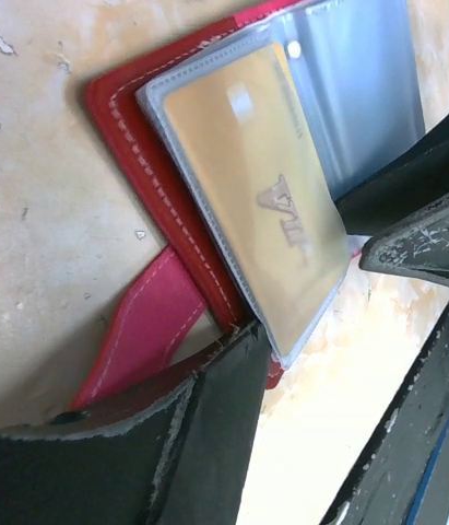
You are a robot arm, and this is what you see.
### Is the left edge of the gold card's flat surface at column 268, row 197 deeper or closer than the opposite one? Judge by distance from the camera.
closer

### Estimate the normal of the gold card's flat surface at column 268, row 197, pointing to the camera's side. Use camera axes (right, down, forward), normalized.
x=0.71, y=0.04, z=-0.70

